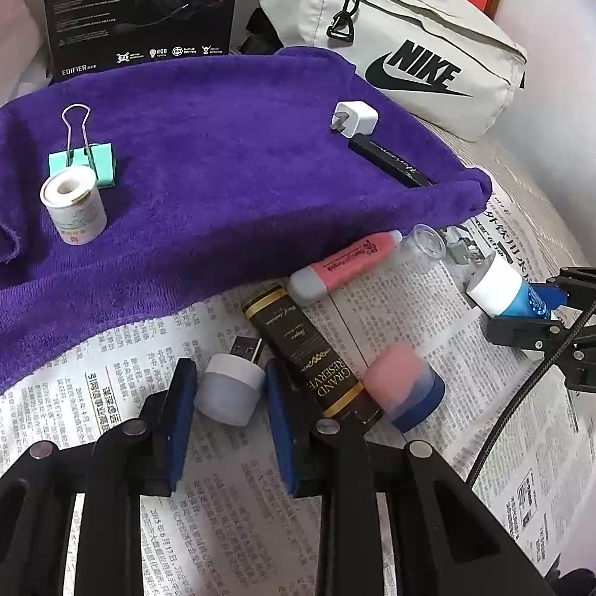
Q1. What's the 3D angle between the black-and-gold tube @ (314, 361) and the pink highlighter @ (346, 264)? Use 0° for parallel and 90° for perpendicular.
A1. 86 degrees.

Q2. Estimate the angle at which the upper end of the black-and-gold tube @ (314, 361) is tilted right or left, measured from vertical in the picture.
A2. 40 degrees left.

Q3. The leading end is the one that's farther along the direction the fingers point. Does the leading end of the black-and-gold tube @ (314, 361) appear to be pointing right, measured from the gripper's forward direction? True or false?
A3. False.

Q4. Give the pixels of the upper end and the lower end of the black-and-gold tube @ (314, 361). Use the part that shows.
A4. (257, 294) and (369, 429)

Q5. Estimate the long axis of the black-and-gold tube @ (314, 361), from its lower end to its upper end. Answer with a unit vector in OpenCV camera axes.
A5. x=-0.65, y=-0.73, z=0.22

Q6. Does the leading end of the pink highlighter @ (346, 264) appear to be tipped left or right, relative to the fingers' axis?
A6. Right.

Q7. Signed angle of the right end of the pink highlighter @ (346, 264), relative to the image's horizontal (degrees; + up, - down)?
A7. 30

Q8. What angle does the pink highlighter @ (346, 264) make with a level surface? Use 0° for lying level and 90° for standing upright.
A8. 0 degrees.

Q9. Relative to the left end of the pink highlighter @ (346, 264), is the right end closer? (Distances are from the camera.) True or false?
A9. False.

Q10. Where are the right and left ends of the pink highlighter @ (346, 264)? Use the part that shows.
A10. (400, 232) and (290, 296)

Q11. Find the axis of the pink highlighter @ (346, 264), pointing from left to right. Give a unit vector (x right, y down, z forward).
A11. x=0.75, y=-0.43, z=0.50

